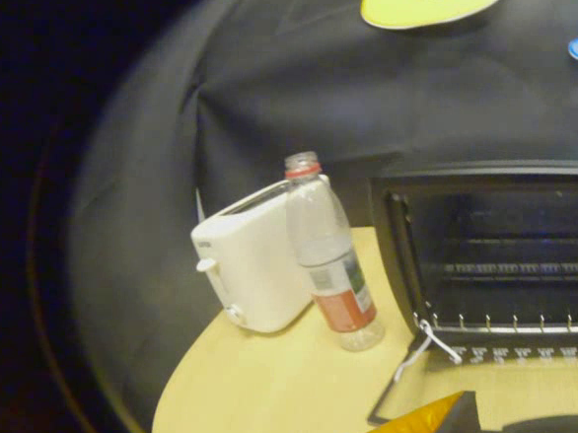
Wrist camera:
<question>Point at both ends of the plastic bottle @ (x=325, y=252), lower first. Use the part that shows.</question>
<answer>(x=367, y=348) and (x=300, y=153)</answer>
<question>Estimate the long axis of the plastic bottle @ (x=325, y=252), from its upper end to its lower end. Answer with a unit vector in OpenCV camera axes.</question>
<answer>x=0.29, y=0.95, z=0.10</answer>
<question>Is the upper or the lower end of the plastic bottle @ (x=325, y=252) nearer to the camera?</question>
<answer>The upper end.</answer>
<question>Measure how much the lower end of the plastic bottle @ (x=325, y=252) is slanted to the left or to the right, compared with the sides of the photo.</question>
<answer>To the right by 19°.</answer>
